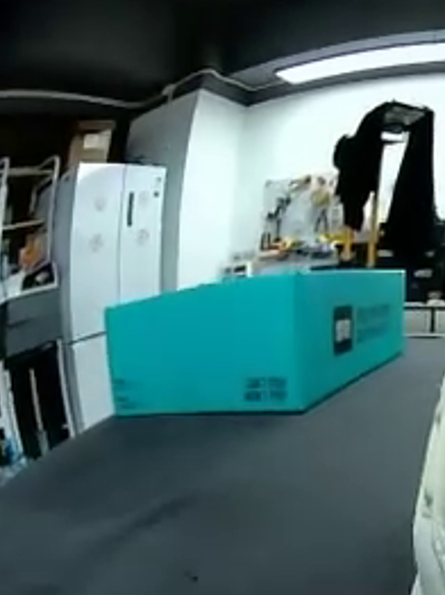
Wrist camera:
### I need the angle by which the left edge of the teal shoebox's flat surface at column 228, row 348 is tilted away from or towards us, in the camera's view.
away by 36°

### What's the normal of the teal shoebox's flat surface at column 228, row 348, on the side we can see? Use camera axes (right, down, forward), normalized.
x=-0.60, y=0.06, z=-0.80

